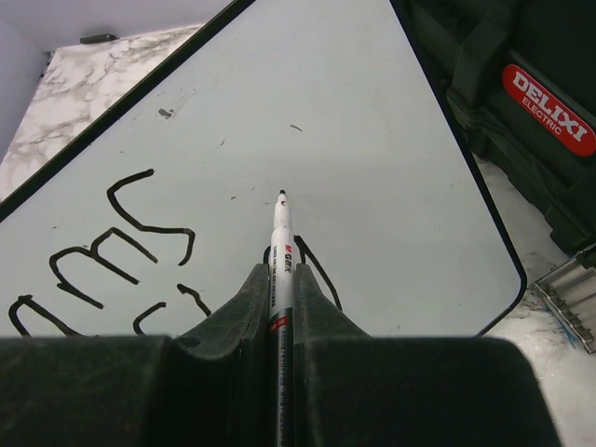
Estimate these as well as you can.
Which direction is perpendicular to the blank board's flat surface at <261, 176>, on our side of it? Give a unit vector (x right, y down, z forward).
x=0.29, y=0.40, z=-0.87

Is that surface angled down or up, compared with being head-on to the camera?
Down.

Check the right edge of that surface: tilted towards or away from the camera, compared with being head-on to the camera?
Away.

